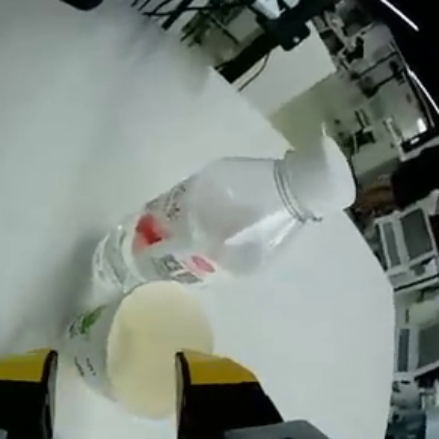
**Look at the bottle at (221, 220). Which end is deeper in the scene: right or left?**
the left end

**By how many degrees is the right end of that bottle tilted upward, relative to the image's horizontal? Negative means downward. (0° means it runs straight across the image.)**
22

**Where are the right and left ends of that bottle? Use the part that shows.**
(349, 165) and (90, 270)

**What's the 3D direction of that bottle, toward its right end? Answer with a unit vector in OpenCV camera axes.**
(0.82, -0.33, -0.46)

